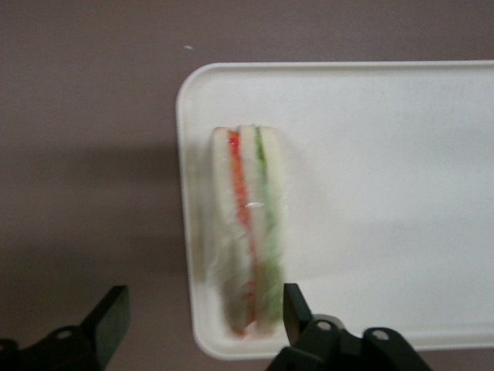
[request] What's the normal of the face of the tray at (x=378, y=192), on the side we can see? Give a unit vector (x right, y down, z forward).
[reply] (0.03, 0.22, -0.97)
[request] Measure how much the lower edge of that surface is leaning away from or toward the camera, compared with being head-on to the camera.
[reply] 16° away.
